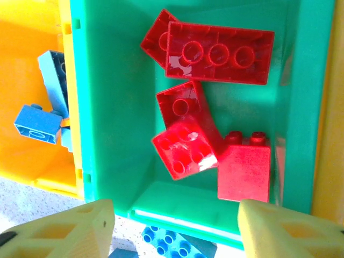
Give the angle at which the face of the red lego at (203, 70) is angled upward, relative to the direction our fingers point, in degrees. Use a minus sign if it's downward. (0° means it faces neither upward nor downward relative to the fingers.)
11
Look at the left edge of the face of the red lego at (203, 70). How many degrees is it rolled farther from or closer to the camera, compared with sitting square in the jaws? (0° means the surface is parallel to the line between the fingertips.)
2 degrees closer.
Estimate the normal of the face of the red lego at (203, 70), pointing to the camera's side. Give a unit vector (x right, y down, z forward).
[0.02, 0.26, -0.97]
